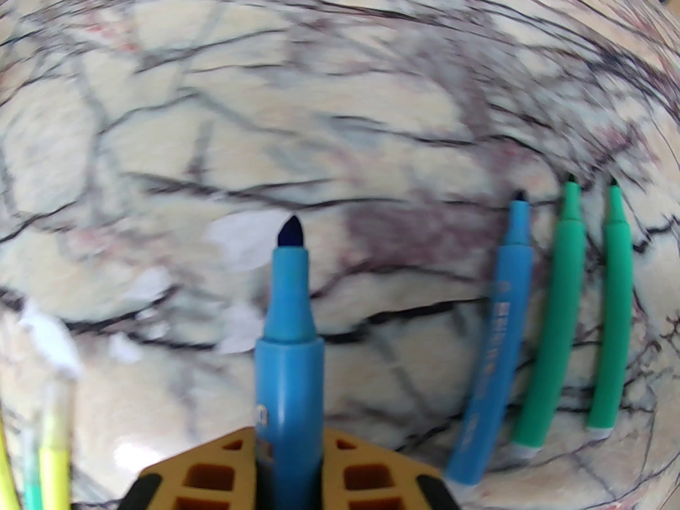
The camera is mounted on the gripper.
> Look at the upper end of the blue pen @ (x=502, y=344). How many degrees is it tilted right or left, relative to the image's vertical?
12 degrees right
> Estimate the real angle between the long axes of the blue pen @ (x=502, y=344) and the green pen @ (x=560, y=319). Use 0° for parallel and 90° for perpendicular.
3 degrees
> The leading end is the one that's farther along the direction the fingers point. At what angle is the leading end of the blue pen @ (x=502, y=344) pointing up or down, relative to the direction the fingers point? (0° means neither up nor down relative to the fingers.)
49 degrees up
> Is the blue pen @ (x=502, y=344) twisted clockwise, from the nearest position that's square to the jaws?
yes
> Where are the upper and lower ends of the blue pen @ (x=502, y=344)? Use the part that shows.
(x=518, y=191) and (x=458, y=488)
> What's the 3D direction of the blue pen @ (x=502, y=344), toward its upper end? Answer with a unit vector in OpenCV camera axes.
x=0.22, y=-0.95, z=0.20
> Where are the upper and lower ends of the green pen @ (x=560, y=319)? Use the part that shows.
(x=570, y=174) and (x=521, y=457)
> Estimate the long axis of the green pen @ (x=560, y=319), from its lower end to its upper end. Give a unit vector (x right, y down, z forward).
x=0.27, y=-0.94, z=0.21
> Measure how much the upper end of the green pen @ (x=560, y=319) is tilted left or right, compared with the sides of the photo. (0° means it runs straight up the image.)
10 degrees right
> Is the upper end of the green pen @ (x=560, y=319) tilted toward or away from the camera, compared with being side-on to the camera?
away
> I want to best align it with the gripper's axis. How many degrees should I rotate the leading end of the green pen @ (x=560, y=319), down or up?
turn it 49 degrees down
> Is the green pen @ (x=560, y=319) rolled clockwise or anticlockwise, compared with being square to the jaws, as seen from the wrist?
clockwise
